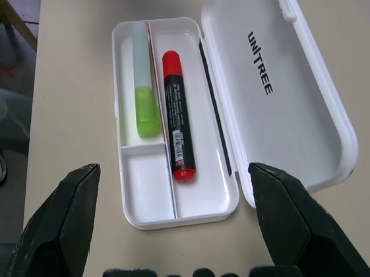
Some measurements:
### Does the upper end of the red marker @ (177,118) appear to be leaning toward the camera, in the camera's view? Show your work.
Ends: upper (170,50); lower (185,181)
Axis, lower to upper (right, down, forward): x=-0.11, y=-0.89, z=0.44
Result: Nope

